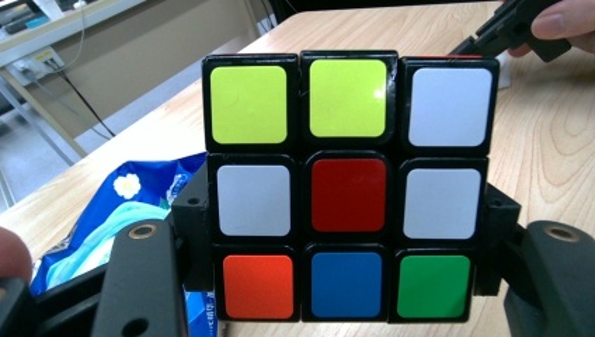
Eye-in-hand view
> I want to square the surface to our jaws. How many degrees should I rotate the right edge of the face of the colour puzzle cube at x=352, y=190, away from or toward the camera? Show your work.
Normal (right, down, forward): [-0.05, 0.17, -0.98]
Line between the fingertips: [1.00, 0.00, 0.00]
Result: turn it 3° away from the camera
